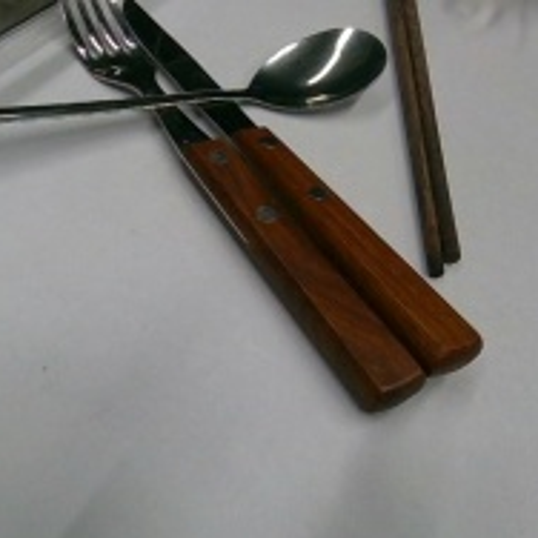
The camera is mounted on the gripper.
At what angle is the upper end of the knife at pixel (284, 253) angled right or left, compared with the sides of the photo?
left by 38 degrees
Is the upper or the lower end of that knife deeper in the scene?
the upper end
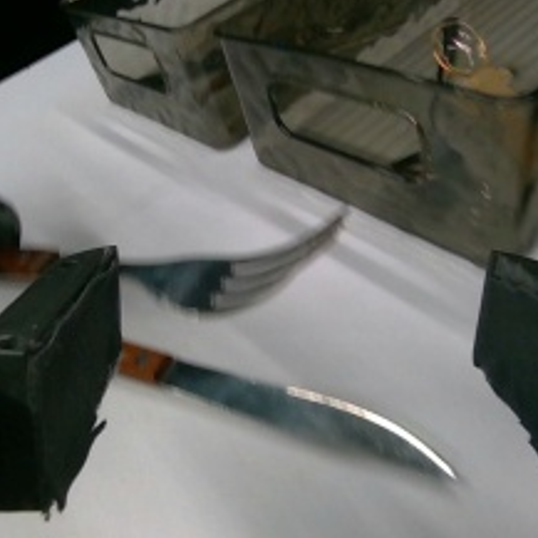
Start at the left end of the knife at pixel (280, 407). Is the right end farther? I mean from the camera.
no
